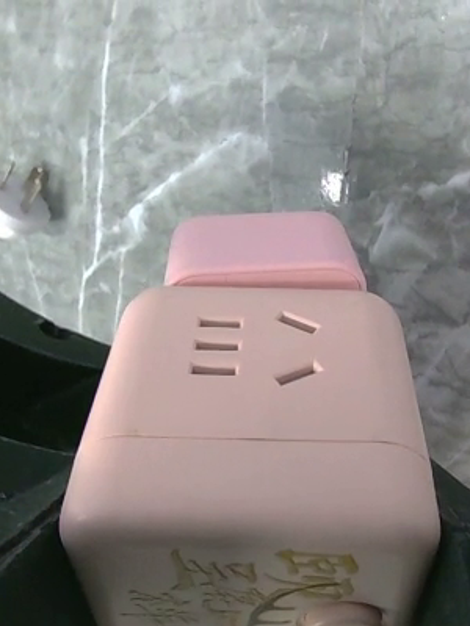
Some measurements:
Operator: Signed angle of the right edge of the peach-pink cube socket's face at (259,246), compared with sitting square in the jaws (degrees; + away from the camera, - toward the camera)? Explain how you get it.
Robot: Normal (right, down, forward): x=-0.03, y=-0.85, z=-0.52
Line between the fingertips: x=1.00, y=0.00, z=-0.09
Result: 1
